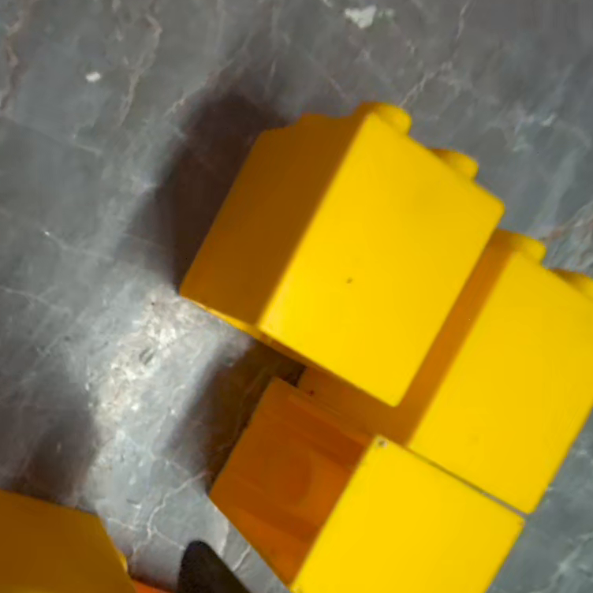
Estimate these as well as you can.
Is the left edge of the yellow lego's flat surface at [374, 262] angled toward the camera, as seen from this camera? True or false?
True.
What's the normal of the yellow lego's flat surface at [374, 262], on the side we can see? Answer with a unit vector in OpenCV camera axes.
x=0.58, y=0.18, z=-0.80
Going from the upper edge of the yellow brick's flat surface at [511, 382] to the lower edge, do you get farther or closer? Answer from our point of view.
Farther.
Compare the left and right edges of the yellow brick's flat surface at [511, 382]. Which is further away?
Right.
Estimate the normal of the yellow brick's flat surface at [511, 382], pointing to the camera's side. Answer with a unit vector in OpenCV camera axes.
x=0.56, y=0.18, z=-0.81
